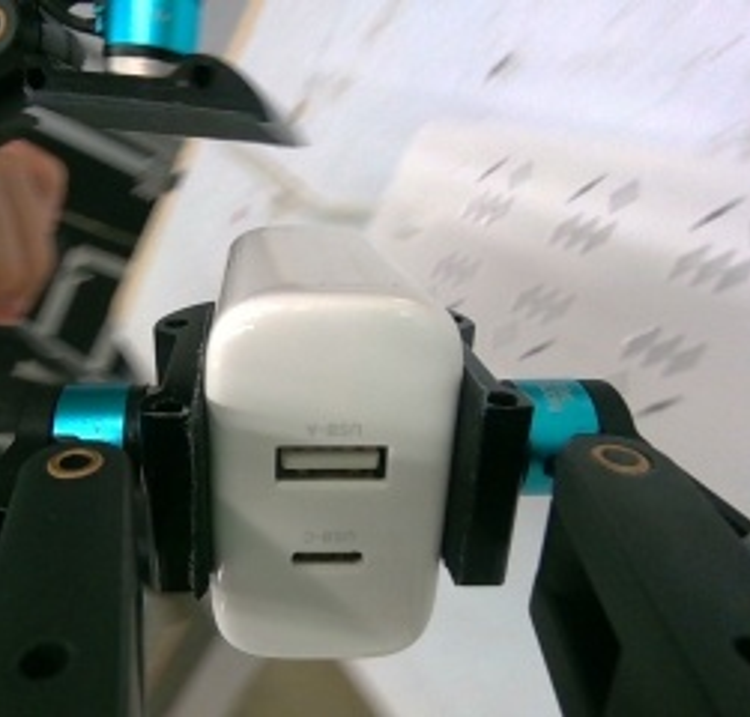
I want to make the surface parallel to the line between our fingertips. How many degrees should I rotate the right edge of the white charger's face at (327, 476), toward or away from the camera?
Turn it away from the camera by 2 degrees

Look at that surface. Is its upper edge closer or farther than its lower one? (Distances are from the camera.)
Closer

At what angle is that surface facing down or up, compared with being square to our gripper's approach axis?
Up by 2 degrees

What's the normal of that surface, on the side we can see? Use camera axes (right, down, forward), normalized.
x=0.15, y=0.28, z=-0.95

